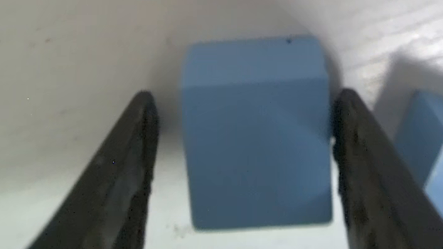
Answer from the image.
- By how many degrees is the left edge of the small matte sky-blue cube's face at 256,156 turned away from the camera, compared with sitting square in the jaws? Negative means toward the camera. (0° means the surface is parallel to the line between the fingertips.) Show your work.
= Normal (right, down, forward): (-0.05, 0.53, -0.85)
Line between the fingertips: (1.00, 0.01, -0.06)
Result: 0
